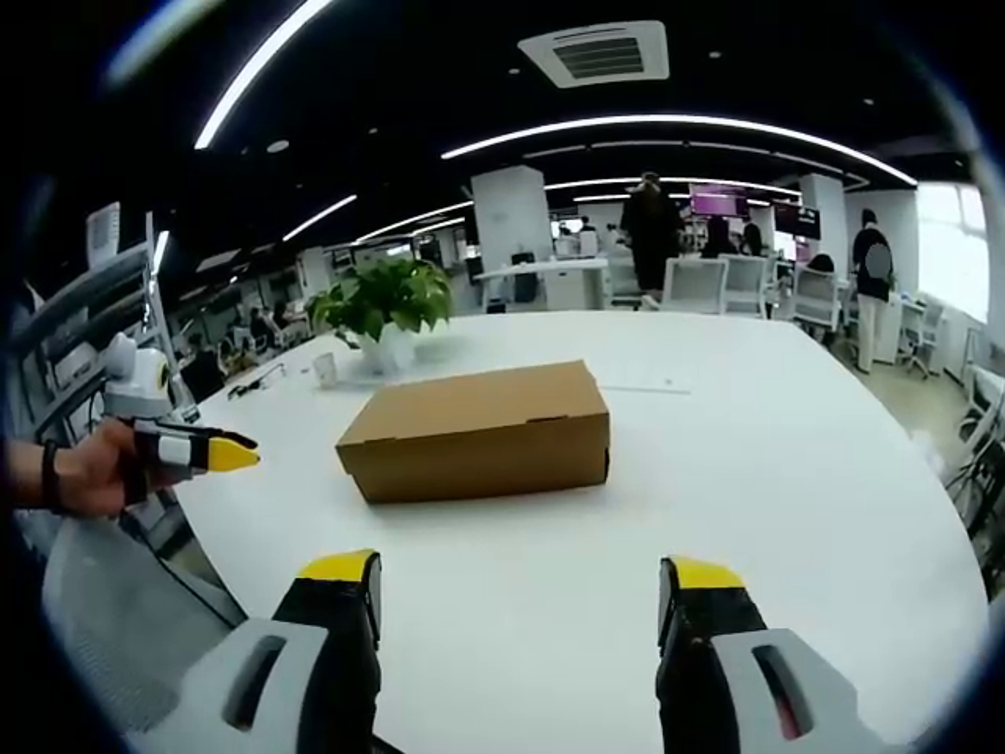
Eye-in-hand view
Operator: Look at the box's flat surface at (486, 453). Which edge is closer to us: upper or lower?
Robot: The upper edge.
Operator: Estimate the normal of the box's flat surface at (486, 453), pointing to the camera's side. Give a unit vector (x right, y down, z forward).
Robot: [-0.03, 0.42, -0.91]
